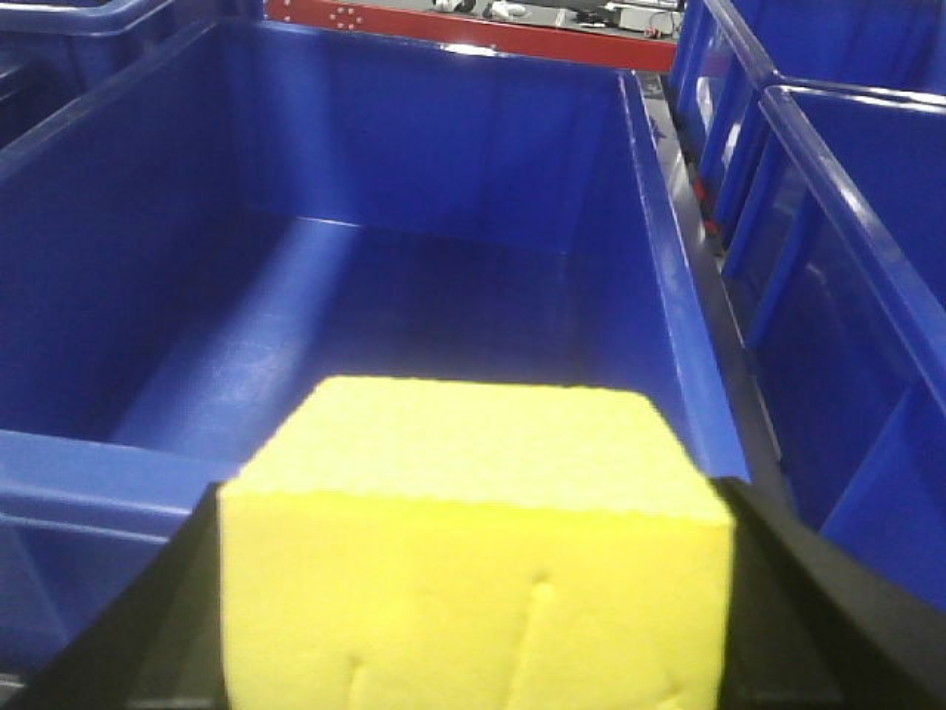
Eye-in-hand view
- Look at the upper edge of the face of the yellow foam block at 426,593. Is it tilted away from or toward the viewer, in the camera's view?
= toward
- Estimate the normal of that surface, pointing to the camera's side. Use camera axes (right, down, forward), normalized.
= (-0.03, 0.33, -0.94)
